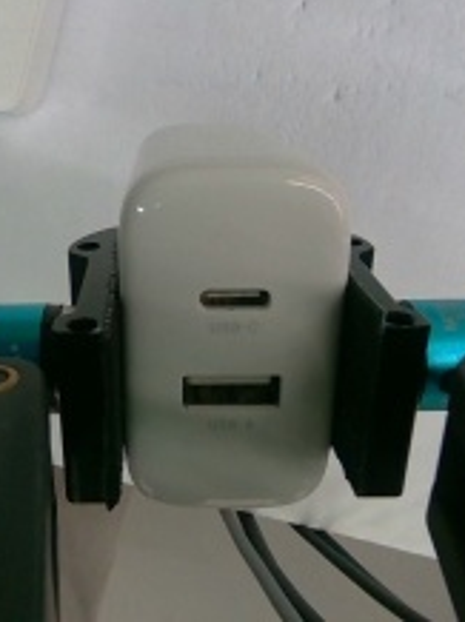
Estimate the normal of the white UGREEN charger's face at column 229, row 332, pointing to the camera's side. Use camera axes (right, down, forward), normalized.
[0.13, 0.31, -0.94]

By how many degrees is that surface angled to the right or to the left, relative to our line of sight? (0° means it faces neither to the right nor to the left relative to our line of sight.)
Right by 7 degrees

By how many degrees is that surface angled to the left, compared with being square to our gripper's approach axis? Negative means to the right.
0

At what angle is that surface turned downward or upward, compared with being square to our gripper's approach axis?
Up by 2 degrees

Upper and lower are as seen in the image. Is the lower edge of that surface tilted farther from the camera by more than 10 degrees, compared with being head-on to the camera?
Yep

